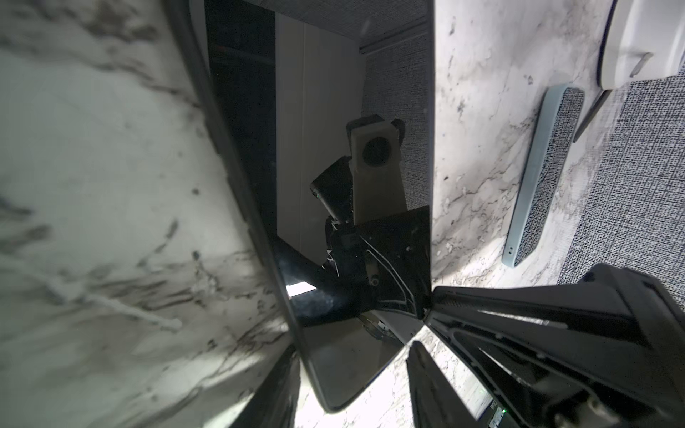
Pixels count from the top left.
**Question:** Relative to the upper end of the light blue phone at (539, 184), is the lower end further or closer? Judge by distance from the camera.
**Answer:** Further

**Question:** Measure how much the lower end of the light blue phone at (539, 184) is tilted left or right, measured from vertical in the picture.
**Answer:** 17 degrees left

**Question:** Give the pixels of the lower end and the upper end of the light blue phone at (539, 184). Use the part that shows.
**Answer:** (514, 268) and (569, 84)

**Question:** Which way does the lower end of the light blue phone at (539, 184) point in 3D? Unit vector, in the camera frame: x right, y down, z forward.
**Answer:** x=-0.02, y=0.94, z=0.35

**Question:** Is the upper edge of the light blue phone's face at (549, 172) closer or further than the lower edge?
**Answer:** Closer

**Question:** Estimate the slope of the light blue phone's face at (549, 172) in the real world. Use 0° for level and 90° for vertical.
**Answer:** 2 degrees

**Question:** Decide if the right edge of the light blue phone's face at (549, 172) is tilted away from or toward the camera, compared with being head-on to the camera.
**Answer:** Away

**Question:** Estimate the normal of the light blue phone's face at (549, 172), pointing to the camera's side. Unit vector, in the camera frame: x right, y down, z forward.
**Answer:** x=0.56, y=0.29, z=-0.78

